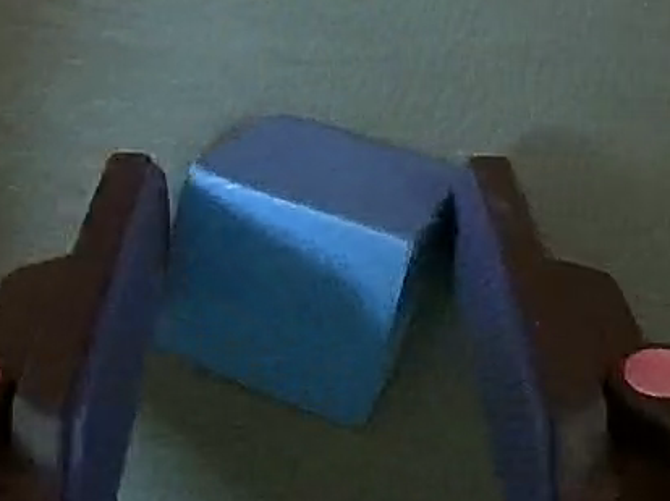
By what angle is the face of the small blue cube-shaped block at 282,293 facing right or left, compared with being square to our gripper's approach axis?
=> 22° left
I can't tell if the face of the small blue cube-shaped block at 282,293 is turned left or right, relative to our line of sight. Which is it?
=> left
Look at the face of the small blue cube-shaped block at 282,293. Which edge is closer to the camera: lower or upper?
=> upper
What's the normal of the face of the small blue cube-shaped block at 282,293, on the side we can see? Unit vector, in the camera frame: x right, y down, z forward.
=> (-0.34, 0.35, -0.87)
